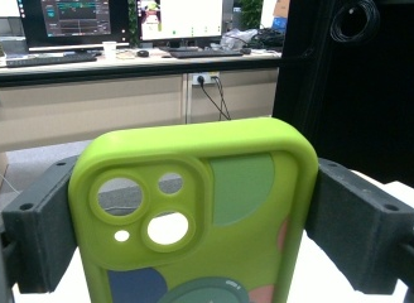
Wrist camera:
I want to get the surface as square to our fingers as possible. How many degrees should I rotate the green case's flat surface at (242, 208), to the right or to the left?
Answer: turn it 6 degrees left
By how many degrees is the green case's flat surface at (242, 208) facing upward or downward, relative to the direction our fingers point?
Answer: 2 degrees down
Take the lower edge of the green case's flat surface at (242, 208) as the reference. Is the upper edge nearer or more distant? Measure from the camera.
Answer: nearer
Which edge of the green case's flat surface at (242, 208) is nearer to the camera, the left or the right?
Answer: left
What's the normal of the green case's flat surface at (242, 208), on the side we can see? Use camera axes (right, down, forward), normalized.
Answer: x=0.23, y=0.32, z=-0.92
